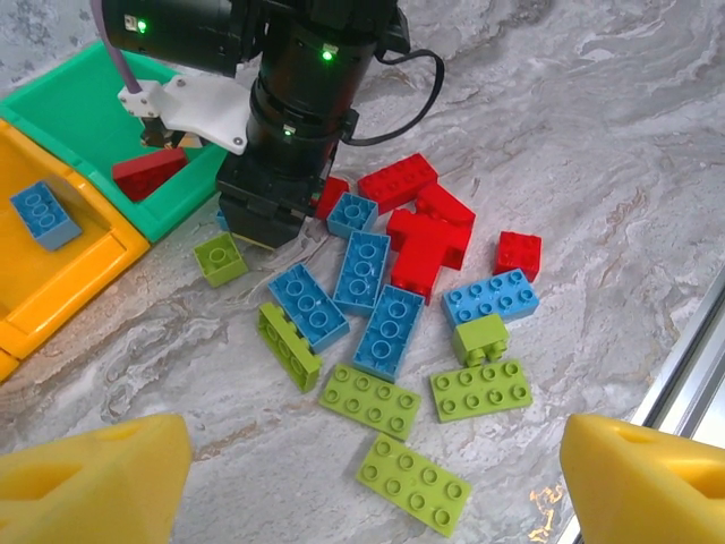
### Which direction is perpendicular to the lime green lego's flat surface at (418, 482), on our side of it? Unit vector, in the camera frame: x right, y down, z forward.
[-0.07, -0.50, -0.86]

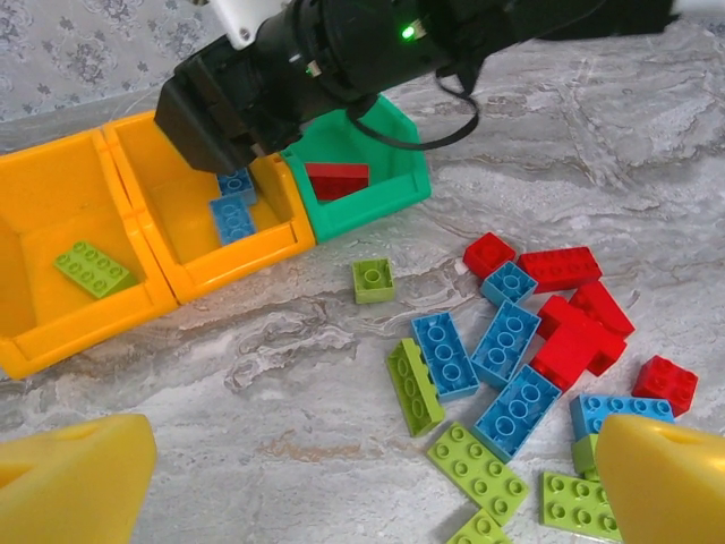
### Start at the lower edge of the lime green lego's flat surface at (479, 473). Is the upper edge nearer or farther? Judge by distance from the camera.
farther

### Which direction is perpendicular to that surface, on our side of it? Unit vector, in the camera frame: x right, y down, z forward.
[0.00, -0.58, -0.81]

